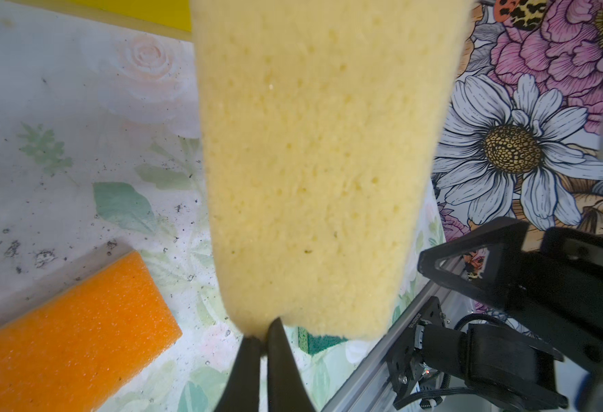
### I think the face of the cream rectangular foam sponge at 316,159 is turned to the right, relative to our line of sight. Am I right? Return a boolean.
True

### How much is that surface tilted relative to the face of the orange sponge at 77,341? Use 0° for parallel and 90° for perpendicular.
49°.

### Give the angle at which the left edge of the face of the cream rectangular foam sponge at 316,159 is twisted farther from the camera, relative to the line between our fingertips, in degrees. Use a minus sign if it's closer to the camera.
3

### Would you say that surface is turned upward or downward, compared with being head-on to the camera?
Downward.

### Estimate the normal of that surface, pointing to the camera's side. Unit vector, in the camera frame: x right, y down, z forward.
x=0.10, y=0.44, z=-0.89

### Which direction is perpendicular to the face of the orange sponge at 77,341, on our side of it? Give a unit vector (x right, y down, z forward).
x=0.69, y=-0.12, z=-0.72

